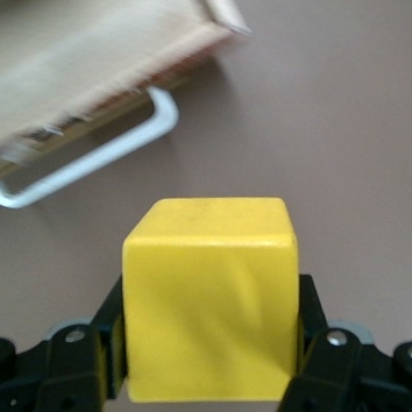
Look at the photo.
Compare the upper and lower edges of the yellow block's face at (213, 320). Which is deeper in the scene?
the lower edge
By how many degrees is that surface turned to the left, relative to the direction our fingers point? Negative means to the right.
1
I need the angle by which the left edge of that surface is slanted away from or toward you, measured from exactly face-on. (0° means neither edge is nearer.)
5° away from me
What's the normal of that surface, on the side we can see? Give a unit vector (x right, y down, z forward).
x=-0.10, y=0.22, z=-0.97
